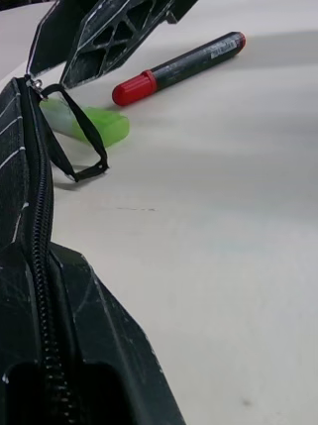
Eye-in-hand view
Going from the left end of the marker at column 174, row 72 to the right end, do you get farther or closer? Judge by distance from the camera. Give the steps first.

Ends: right column 245, row 38; left column 113, row 100
Axis, left to right (right, down, forward): (0.76, -0.43, 0.49)
Result: farther

